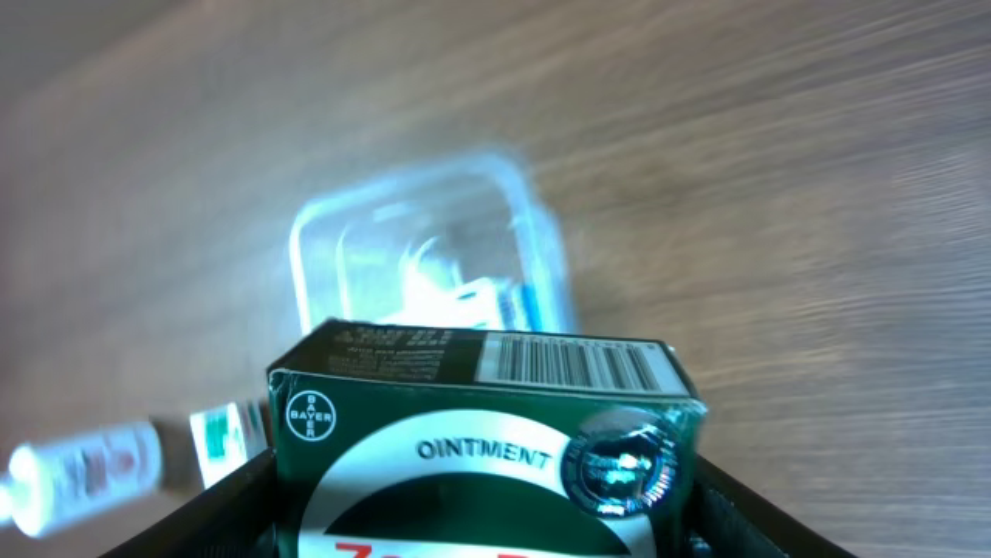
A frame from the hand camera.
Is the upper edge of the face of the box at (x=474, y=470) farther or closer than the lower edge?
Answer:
Closer
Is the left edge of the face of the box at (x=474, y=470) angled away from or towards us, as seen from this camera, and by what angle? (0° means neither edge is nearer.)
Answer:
Away by 6 deg
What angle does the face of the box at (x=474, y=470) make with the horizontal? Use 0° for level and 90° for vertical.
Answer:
20 deg
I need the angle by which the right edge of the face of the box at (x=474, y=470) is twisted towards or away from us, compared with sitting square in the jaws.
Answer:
Towards by 3 deg
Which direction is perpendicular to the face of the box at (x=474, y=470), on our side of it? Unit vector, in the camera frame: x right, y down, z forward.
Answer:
(-0.05, 0.18, -0.98)
